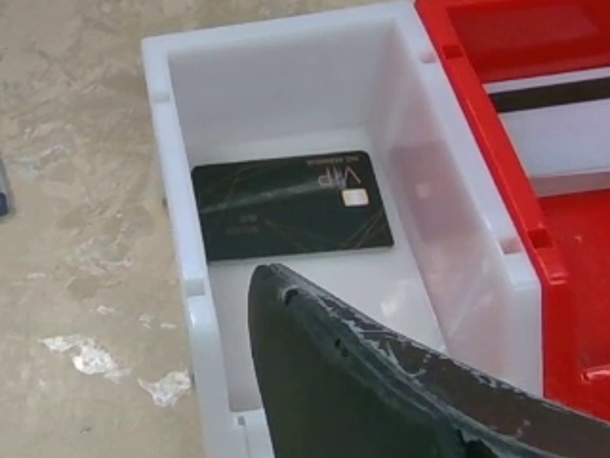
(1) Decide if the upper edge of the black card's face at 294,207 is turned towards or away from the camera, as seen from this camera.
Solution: away from the camera
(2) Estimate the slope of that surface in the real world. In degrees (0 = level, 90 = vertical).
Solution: 2°
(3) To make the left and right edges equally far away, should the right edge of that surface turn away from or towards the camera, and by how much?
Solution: turn it towards the camera by 5°
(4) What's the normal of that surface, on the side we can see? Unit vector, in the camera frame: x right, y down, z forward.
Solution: (0.09, -0.46, -0.88)
